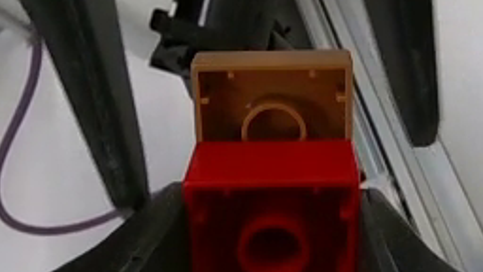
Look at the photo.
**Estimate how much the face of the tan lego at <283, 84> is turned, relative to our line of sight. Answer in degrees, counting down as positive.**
18

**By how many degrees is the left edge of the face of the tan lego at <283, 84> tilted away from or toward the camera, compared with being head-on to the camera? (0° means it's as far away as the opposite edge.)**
3 degrees away

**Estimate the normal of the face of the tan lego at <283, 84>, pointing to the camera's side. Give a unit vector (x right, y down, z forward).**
x=-0.10, y=0.38, z=-0.92

